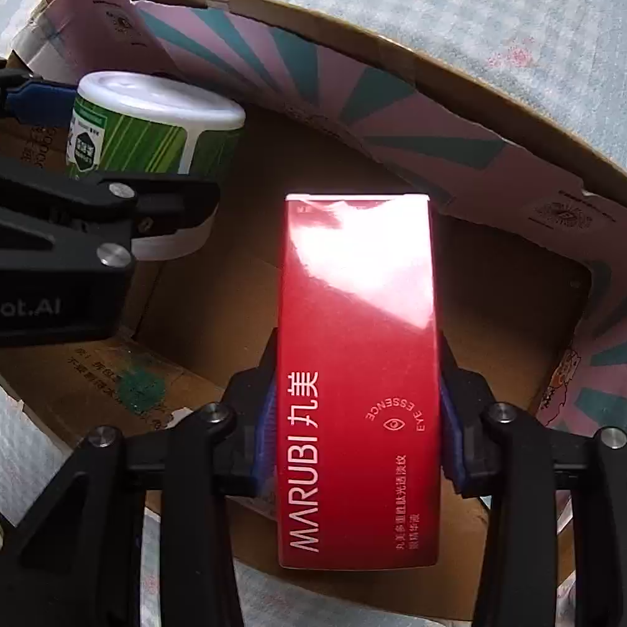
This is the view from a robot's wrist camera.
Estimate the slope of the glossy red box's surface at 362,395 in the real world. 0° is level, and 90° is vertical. 17 degrees
